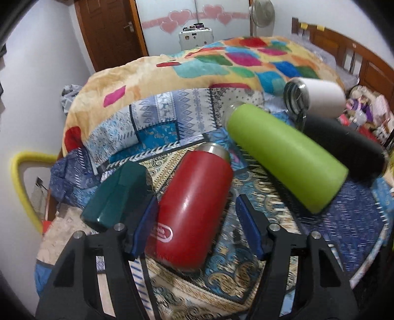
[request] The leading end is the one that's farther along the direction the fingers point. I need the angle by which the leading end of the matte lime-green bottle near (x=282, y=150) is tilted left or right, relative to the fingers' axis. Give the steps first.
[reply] Ends: left (x=225, y=109); right (x=332, y=198)
Axis, right to left (right, down, forward): (-0.50, -0.62, 0.61)
Fingers: (-0.01, -0.27, 0.96)
Result: 33 deg left
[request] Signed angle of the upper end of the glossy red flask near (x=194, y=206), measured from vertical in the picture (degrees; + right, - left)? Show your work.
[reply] Ends: upper (x=215, y=143); lower (x=171, y=267)
Result: 20
